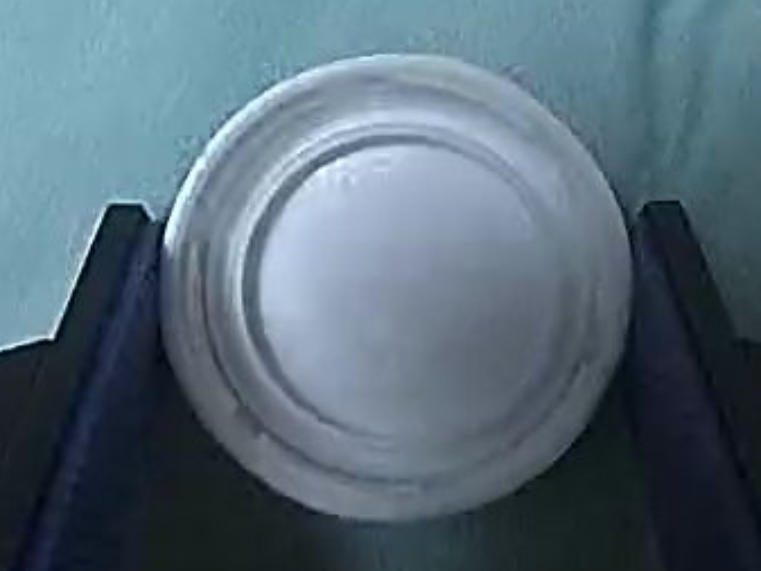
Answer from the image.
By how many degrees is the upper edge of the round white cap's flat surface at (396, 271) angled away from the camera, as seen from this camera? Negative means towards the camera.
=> 1
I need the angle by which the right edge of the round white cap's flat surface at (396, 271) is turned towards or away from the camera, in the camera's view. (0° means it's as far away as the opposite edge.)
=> Away by 6 degrees.
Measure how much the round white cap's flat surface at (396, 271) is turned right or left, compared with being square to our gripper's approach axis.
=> Right by 7 degrees.
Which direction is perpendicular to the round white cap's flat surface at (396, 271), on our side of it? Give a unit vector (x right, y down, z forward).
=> (0.10, -0.01, -1.00)
